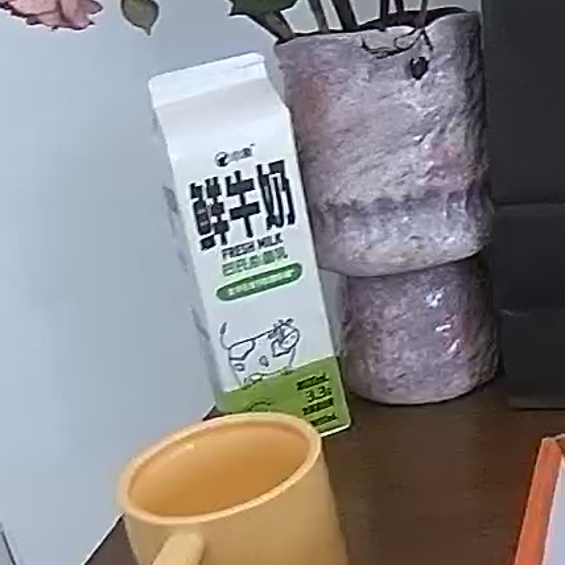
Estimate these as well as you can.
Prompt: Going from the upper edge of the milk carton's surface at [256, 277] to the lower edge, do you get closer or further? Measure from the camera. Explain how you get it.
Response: Normal (right, down, forward): x=0.26, y=0.20, z=-0.94
Result: Further

